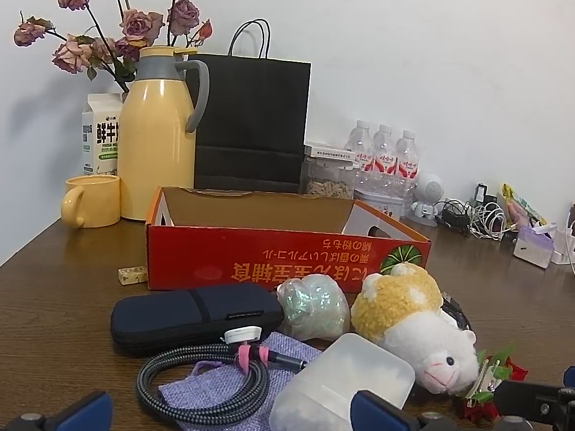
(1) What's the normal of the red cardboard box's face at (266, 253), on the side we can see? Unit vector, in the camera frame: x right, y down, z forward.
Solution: (0.26, 0.30, -0.92)
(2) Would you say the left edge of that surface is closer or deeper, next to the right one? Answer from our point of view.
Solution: closer
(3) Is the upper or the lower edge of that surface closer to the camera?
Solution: upper
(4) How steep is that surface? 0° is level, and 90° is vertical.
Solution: 87 deg
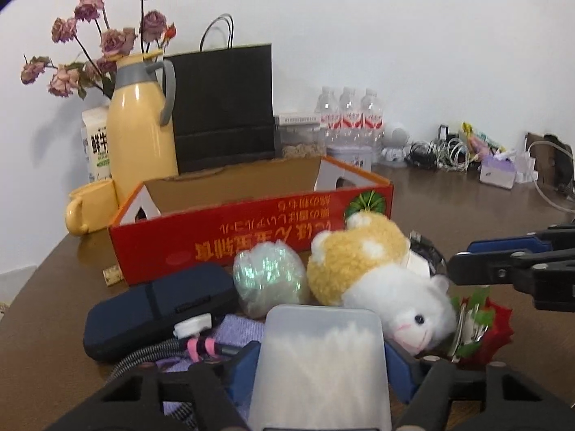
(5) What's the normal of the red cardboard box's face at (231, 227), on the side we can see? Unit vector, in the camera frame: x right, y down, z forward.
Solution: (0.29, 0.37, -0.88)
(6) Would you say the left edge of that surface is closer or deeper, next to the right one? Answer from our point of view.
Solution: closer
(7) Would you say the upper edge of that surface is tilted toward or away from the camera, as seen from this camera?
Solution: toward
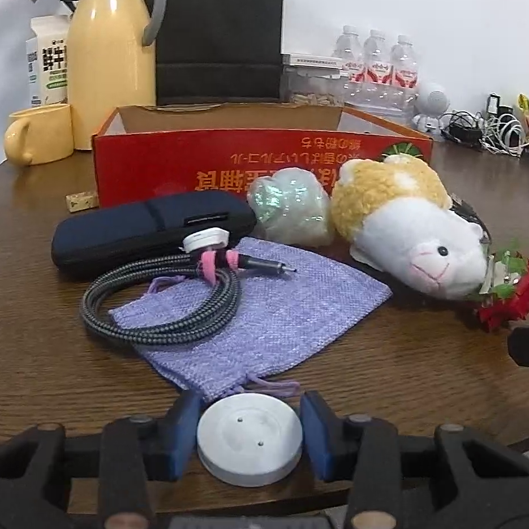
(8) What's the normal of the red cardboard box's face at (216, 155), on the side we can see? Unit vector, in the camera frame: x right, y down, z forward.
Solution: (0.24, 0.51, -0.82)
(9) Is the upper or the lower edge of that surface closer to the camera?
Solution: upper
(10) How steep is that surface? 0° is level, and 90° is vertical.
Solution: 87 deg
